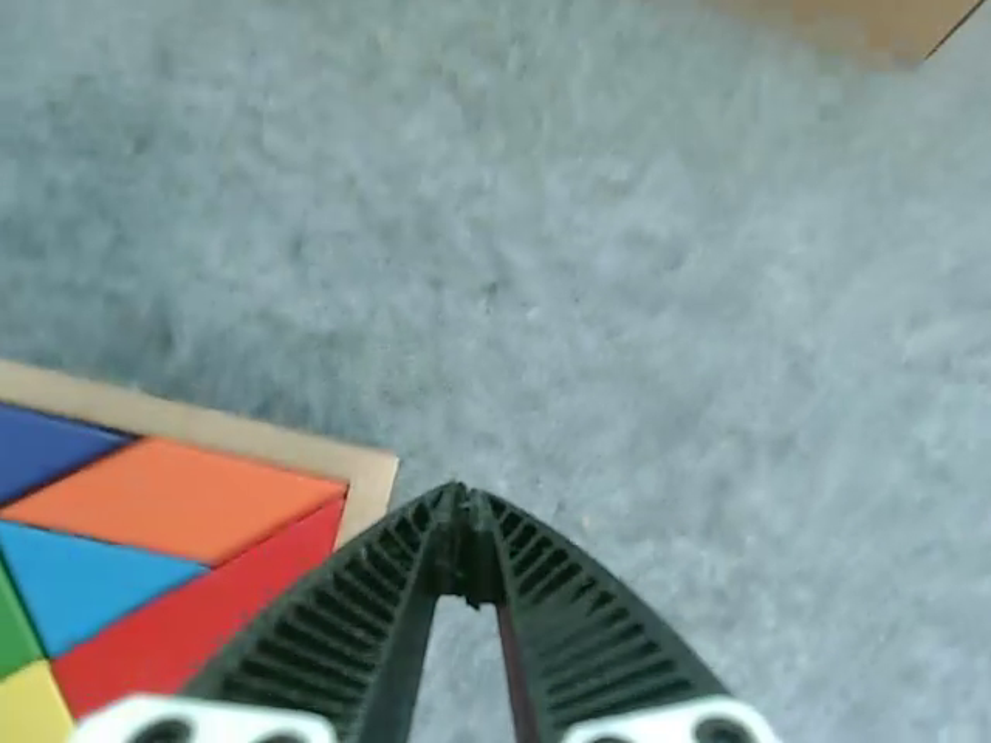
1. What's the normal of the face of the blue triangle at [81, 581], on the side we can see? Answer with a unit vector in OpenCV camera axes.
[0.16, -0.37, -0.92]
